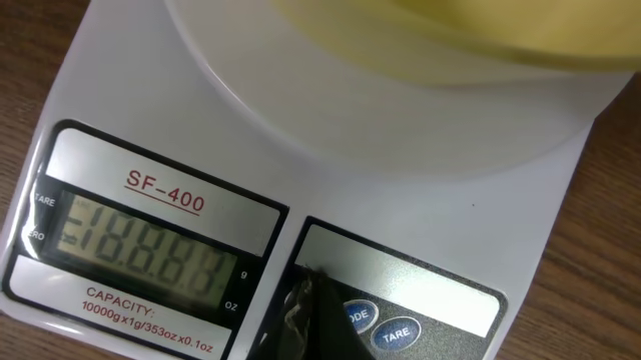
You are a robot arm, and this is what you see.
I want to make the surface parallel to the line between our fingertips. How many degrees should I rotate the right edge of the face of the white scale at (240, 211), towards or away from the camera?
turn it 2° towards the camera
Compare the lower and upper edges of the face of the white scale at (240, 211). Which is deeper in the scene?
lower
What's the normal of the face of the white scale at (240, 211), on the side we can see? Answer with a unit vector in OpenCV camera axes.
(0.04, 0.10, -0.99)
